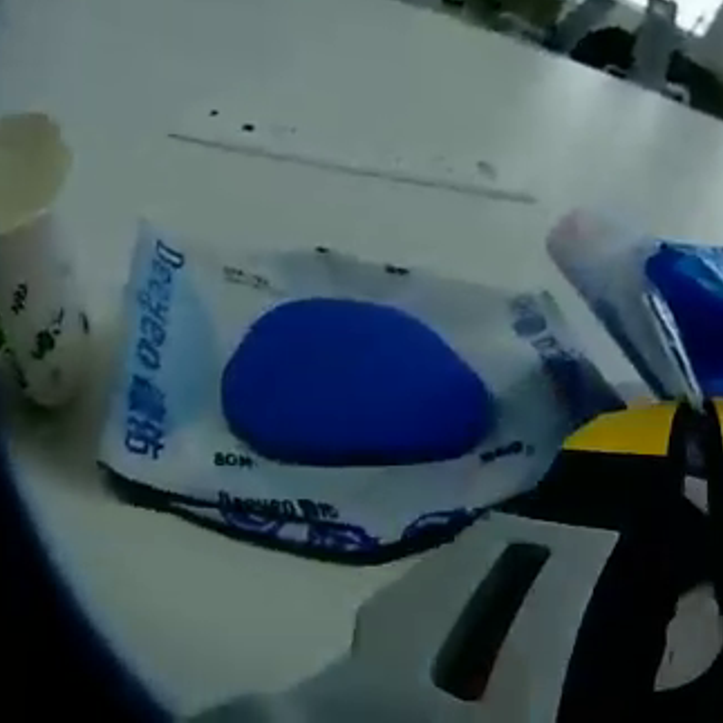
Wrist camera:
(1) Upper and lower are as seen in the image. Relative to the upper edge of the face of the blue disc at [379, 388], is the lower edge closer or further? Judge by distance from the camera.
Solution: closer
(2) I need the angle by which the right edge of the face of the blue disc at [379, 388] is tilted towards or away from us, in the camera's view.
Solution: away from us by 10 degrees
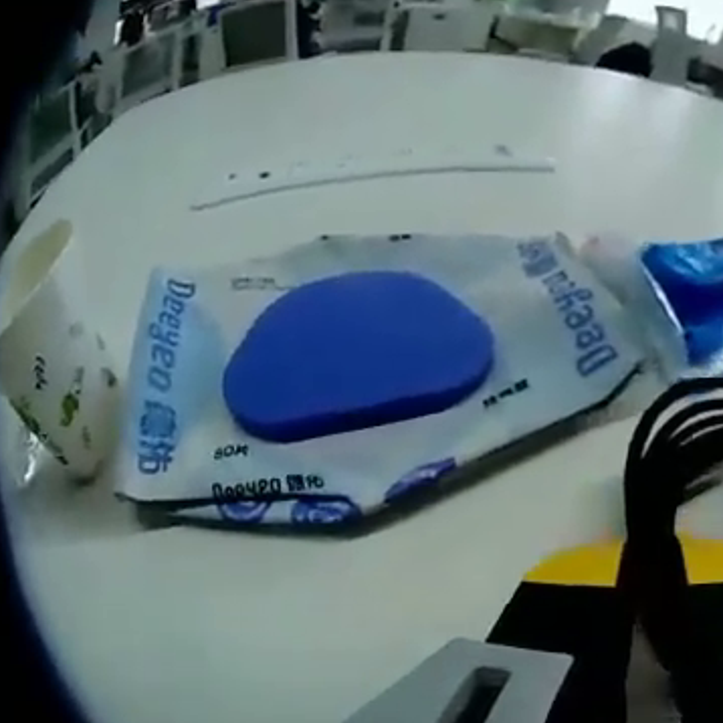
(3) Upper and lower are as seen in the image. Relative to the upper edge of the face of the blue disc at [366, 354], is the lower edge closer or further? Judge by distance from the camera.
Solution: closer
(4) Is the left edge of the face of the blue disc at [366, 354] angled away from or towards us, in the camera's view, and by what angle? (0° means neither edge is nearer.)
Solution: away from us by 9 degrees
